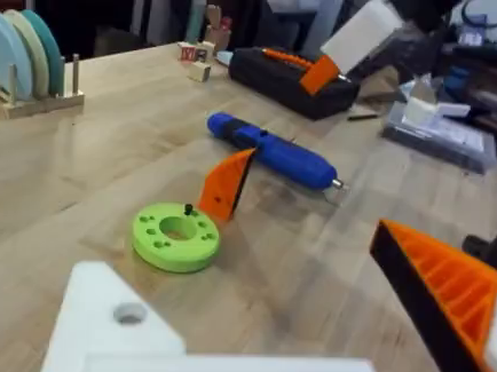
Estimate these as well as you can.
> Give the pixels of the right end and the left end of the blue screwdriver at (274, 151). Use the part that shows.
(341, 187) and (209, 116)
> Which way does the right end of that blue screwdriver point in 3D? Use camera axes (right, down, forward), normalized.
[0.79, 0.48, -0.38]
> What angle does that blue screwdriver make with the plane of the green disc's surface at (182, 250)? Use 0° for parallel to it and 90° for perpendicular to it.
1 degree
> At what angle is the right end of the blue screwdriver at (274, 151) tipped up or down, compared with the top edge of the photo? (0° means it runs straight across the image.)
28 degrees down
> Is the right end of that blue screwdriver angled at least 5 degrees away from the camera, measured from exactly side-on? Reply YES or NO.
NO
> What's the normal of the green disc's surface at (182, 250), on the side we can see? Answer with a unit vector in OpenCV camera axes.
[0.28, -0.81, -0.51]
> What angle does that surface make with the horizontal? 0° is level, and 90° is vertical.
1 degree
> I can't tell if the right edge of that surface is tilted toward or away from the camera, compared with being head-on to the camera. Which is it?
away from the camera
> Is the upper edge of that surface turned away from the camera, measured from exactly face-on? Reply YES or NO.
YES
